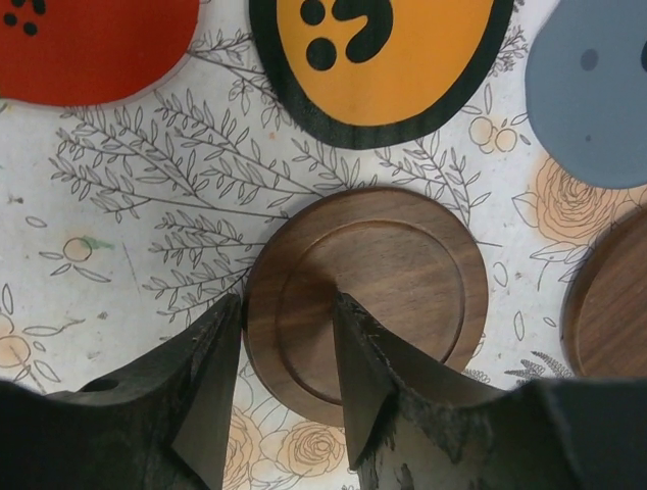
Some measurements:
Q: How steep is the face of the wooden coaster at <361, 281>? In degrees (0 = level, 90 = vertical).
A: 1°
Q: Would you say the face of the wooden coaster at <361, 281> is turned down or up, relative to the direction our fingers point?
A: up
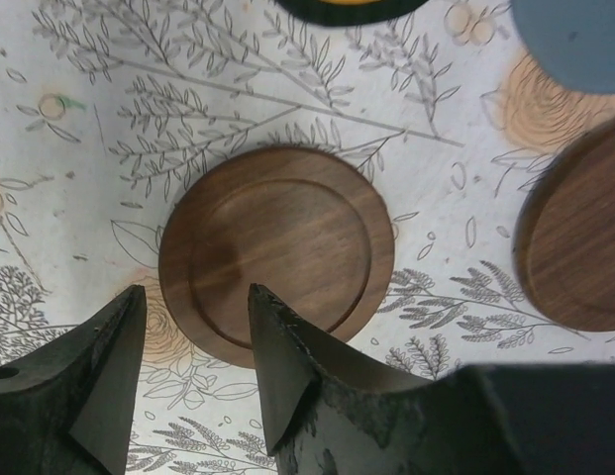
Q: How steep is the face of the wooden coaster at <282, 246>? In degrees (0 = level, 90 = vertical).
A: 1°
